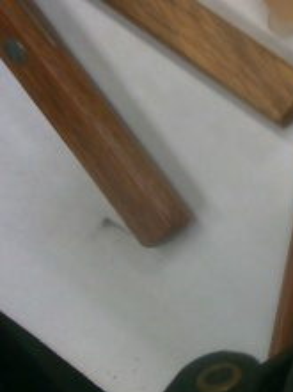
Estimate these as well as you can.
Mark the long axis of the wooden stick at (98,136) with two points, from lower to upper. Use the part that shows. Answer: (169,237) and (1,1)
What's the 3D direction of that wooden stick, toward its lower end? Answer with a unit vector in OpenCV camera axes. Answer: [0.50, 0.84, -0.21]
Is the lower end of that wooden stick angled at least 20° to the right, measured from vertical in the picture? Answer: Yes
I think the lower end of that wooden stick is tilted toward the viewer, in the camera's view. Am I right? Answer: Yes
